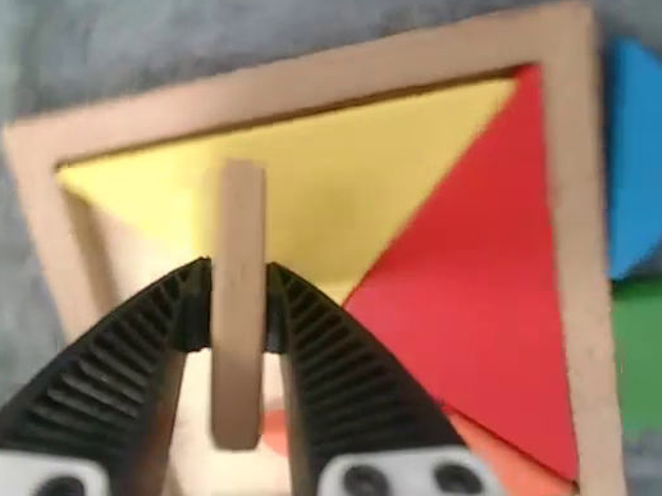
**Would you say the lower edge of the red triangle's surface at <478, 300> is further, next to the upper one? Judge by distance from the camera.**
Yes

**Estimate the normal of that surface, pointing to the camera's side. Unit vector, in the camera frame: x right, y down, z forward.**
x=-0.05, y=0.38, z=-0.92

